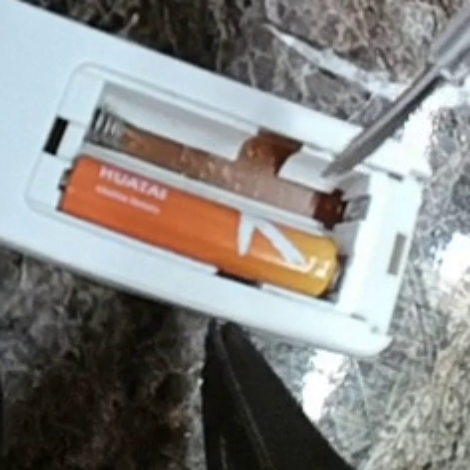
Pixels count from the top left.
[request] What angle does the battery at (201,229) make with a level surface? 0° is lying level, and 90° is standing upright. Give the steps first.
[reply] Ends: right (337,273); left (67,180)
Axis, left to right (right, down, forward): x=0.91, y=0.32, z=0.25
Up: x=0.27, y=-0.06, z=-0.96
Result: 1 deg
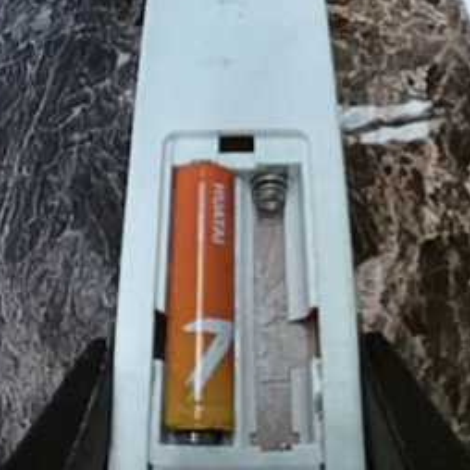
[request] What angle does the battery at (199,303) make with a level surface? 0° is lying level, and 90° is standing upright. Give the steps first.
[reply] Ends: upper (202,163); lower (197,443)
Axis, lower to upper (right, down, forward): x=0.00, y=-0.94, z=0.33
Up: x=-0.50, y=-0.27, z=-0.82
Result: 1 deg
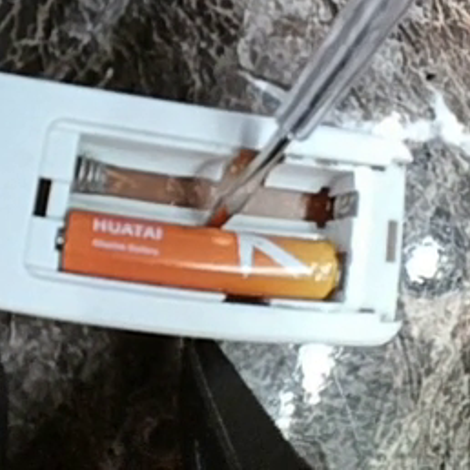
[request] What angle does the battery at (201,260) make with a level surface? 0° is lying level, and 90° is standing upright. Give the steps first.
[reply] Ends: right (339,274); left (63,238)
Axis, left to right (right, down, forward): x=0.95, y=0.13, z=0.28
Up: x=0.28, y=-0.10, z=-0.95
Result: 1 deg
